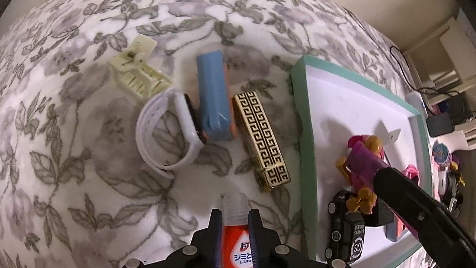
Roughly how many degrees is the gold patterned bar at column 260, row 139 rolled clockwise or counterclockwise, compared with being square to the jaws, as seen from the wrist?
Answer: 19 deg counterclockwise
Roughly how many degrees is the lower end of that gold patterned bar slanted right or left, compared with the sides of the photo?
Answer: 19 deg right
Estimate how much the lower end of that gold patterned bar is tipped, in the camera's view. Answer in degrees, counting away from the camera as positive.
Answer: -9
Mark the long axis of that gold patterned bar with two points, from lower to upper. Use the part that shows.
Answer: column 276, row 188 and column 242, row 92
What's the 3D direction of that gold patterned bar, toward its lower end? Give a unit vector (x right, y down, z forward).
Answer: x=0.31, y=0.92, z=-0.22
